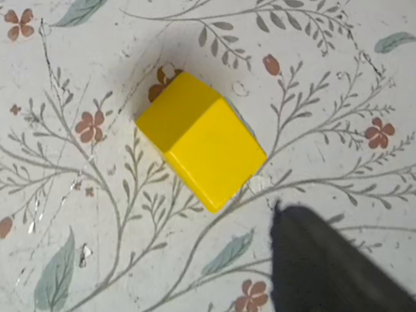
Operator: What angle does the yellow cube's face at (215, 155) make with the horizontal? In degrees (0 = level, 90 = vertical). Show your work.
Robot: Normal (right, down, forward): x=0.45, y=0.35, z=-0.82
Up: x=0.47, y=0.35, z=-0.81
Result: 1°
